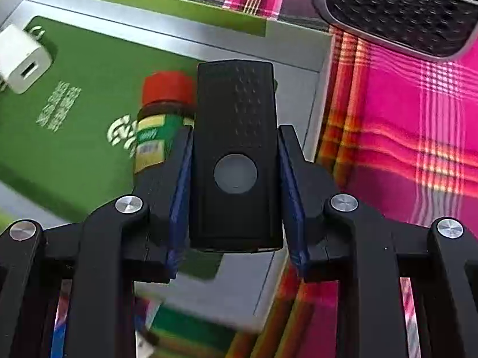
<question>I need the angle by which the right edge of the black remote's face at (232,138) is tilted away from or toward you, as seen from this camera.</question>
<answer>3° toward.</answer>
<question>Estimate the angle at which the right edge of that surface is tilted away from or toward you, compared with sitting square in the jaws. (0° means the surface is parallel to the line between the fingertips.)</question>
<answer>3° toward.</answer>
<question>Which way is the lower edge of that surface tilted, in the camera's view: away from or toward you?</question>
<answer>Toward.</answer>
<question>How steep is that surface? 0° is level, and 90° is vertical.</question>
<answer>5°.</answer>
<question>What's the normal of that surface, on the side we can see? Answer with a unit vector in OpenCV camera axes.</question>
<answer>[-0.03, -0.24, -0.97]</answer>
